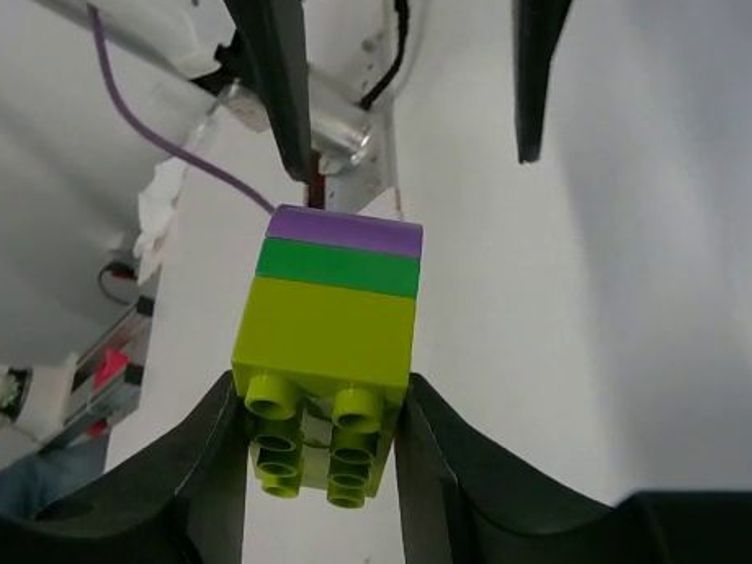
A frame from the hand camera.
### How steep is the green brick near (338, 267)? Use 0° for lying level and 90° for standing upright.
52 degrees

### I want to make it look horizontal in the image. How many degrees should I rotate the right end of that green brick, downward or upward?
turn it upward by 8 degrees

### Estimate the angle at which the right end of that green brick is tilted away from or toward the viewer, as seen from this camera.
toward the viewer by 3 degrees

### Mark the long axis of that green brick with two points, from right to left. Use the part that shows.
(419, 278) and (258, 256)

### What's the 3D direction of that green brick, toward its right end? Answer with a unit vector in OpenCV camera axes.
(0.99, 0.14, 0.00)

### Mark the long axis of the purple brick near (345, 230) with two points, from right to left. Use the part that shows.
(422, 241) and (268, 220)

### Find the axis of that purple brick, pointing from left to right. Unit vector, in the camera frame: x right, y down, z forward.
(0.99, 0.14, 0.01)

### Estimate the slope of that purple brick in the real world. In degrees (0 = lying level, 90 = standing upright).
53 degrees

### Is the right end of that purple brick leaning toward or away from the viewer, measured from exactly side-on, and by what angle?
toward the viewer by 3 degrees

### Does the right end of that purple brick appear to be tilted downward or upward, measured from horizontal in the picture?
downward

